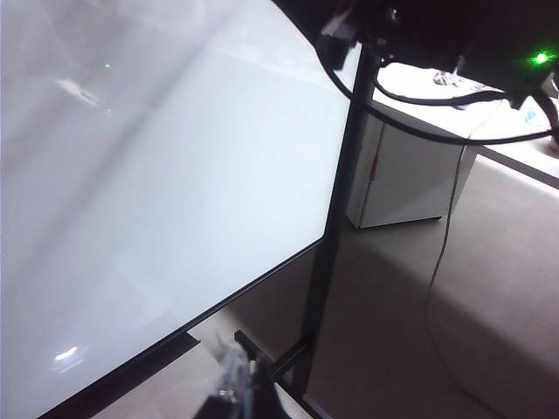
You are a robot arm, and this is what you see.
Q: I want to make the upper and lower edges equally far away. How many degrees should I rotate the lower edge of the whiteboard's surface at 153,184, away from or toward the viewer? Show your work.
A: Normal (right, down, forward): x=0.70, y=0.44, z=-0.56
Result: turn it 28 degrees toward the viewer
